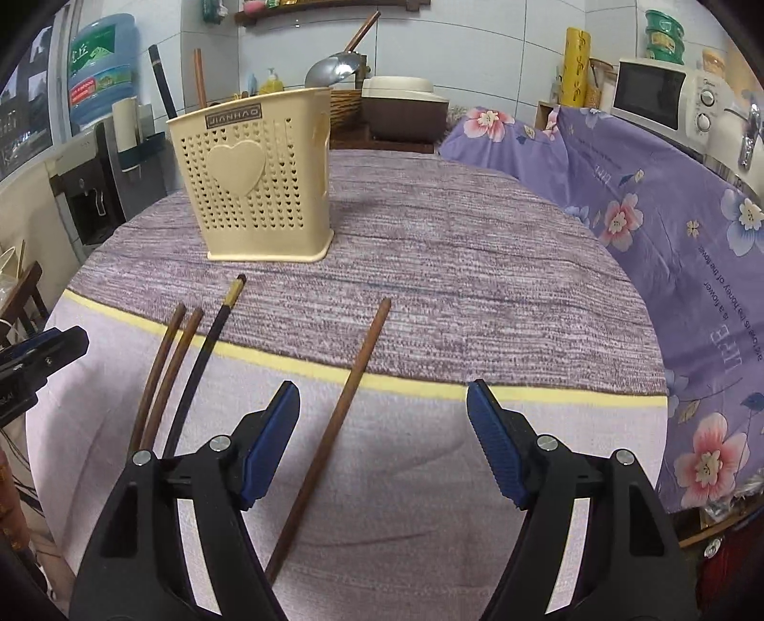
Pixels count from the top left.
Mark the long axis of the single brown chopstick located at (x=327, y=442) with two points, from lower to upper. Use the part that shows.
(x=268, y=582) and (x=388, y=298)
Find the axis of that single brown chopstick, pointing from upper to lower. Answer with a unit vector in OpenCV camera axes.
x=-0.29, y=0.67, z=-0.68
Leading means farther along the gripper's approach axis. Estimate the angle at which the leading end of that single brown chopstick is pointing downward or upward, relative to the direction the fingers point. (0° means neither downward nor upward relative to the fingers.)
Up by 29°
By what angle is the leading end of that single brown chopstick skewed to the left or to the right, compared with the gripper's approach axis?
Right by 19°
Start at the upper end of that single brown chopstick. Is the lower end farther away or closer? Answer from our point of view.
Closer
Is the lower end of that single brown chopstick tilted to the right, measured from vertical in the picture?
No
